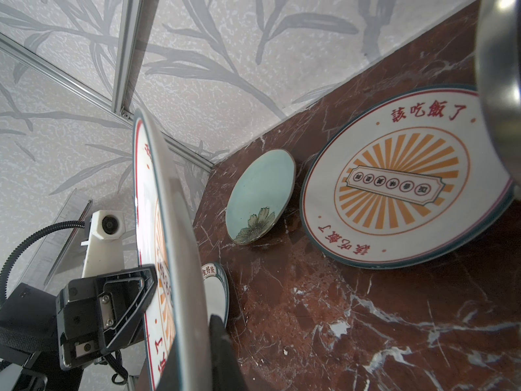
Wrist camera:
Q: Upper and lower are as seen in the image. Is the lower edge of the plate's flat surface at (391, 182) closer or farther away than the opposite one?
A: Closer.
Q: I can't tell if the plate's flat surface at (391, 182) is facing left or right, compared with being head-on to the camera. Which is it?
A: Left.
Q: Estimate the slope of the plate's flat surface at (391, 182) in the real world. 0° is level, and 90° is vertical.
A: 0°.
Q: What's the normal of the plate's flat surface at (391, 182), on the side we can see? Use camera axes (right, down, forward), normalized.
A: [-0.73, -0.43, -0.52]
